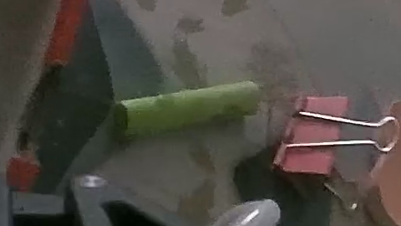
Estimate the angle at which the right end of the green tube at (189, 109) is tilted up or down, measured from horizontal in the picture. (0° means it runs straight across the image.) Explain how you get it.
Ends: right (260, 95); left (116, 121)
Result: Up by 10 deg.
